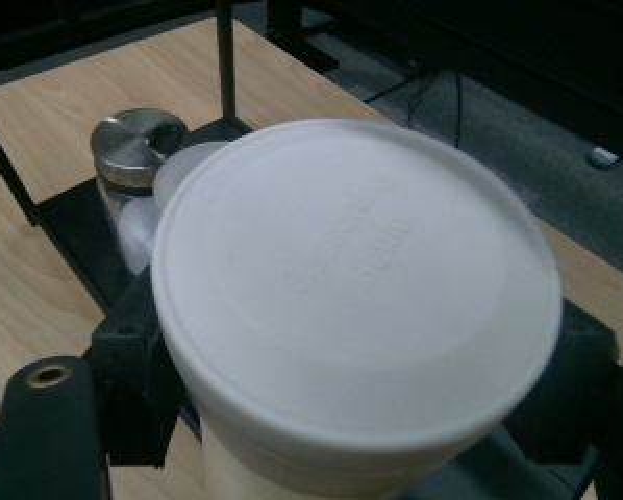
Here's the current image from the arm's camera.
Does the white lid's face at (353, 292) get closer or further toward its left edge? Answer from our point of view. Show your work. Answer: Normal (right, down, forward): [0.09, -0.58, -0.81]
Result: Closer
